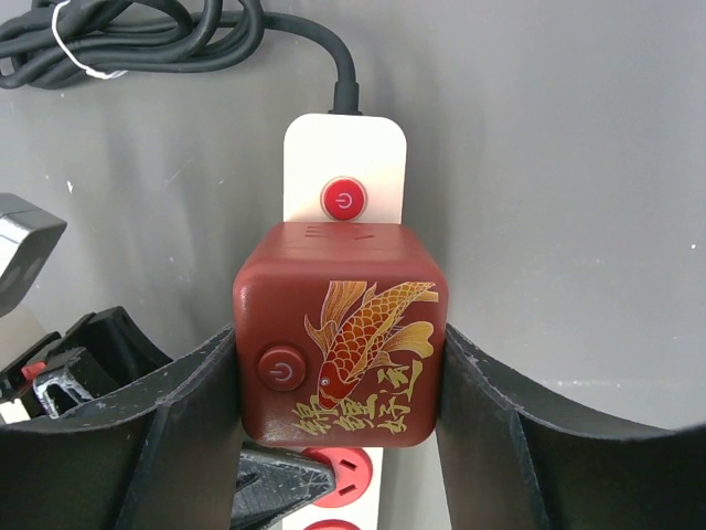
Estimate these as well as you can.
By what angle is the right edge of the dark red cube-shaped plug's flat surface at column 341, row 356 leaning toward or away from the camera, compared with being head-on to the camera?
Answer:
toward the camera by 2 deg
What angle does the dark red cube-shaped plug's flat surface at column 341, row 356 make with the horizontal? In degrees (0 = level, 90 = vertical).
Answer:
13 deg
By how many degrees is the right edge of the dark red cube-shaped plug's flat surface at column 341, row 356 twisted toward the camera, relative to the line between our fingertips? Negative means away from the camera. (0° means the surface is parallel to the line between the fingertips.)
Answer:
1
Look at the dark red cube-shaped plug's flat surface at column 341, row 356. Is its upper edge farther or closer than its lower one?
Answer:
closer
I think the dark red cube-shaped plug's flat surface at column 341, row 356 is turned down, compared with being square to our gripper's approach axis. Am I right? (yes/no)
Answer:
no
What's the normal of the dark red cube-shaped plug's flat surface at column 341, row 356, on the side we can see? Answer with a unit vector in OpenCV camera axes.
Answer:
(0.00, 0.21, -0.98)
